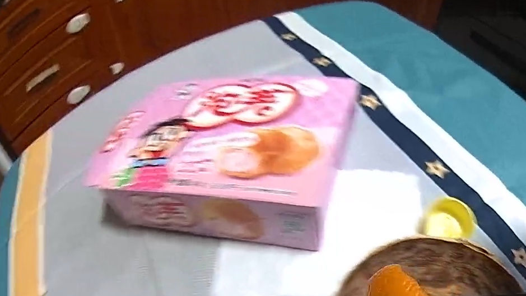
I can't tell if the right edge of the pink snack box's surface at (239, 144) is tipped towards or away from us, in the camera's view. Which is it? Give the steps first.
Normal (right, down, forward): (-0.17, -0.73, -0.66)
Result: towards

